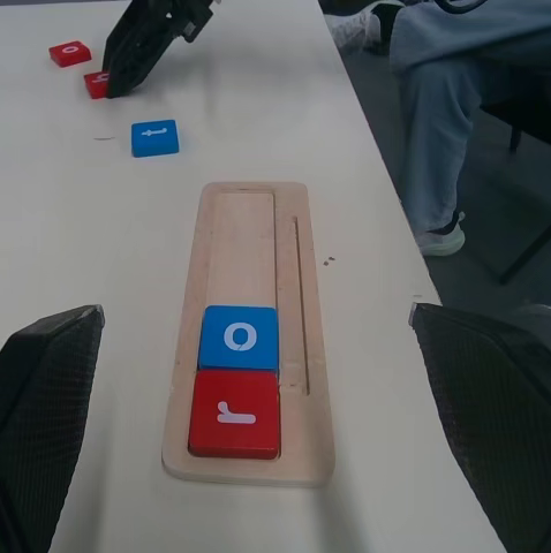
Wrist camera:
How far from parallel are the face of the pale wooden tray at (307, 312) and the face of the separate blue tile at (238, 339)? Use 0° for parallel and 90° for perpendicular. 1°.
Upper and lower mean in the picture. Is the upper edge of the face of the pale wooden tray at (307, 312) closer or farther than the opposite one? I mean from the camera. Farther.
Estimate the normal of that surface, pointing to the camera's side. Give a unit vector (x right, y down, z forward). (0.03, -0.69, -0.72)
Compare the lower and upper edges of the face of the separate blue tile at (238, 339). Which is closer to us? Lower.
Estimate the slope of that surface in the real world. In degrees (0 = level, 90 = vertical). 1°.
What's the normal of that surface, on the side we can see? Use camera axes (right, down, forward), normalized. (0.04, -0.68, -0.73)
